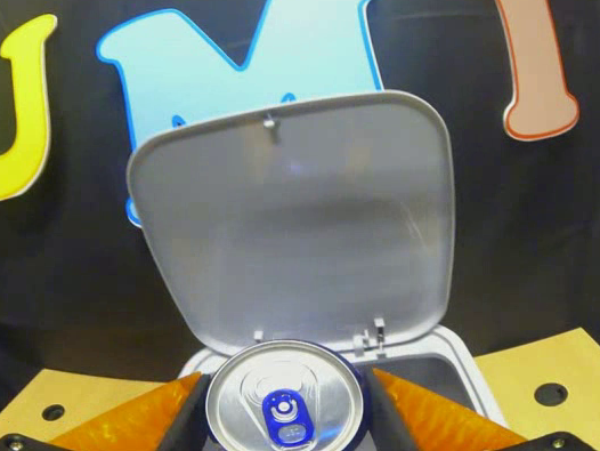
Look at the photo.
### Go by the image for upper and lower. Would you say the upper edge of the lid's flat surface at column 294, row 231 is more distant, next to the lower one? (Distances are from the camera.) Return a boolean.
false

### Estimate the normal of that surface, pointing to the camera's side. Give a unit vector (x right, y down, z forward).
x=-0.03, y=0.43, z=-0.90

